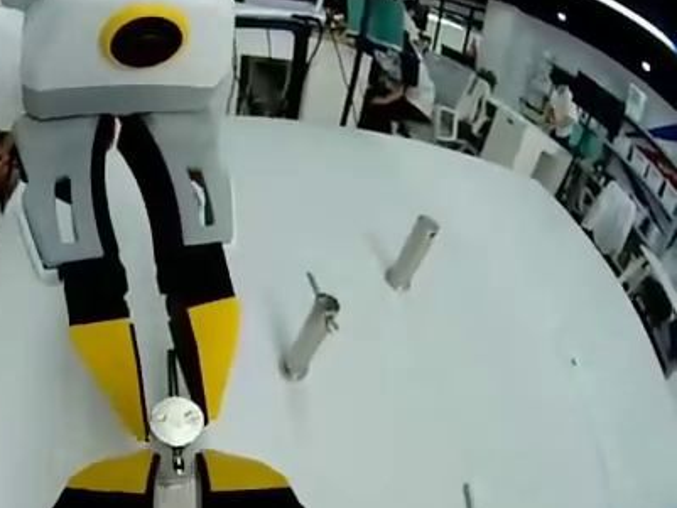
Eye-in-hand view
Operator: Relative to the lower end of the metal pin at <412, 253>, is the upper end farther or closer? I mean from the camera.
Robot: Closer
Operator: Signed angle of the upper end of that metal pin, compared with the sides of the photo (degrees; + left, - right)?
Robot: -28
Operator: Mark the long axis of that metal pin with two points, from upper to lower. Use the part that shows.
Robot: <430, 218> and <393, 287>
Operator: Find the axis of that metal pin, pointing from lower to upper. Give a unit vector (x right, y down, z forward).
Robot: [0.33, -0.75, -0.57]
